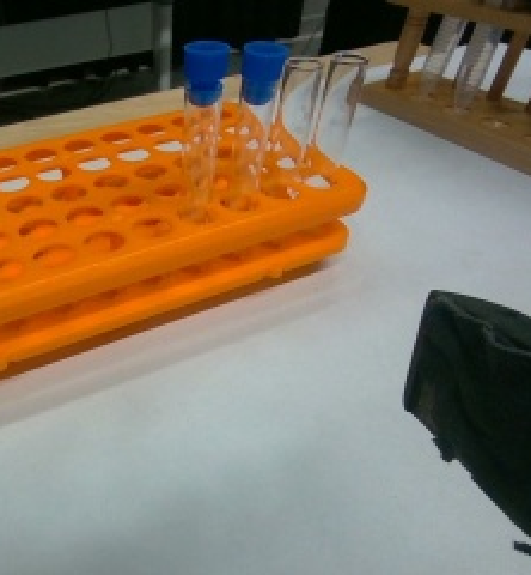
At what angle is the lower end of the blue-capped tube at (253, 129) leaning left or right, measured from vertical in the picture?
left by 8°
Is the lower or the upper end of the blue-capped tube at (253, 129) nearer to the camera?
the upper end
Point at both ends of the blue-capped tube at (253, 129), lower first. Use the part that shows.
(242, 208) and (266, 42)
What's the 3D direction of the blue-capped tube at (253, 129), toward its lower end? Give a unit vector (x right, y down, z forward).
[-0.14, 0.71, 0.69]
